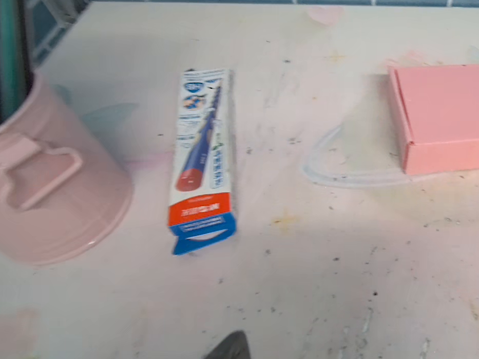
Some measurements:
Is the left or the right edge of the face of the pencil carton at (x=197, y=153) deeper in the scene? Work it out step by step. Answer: Normal (right, down, forward): [-0.22, -0.59, -0.78]
Result: the left edge
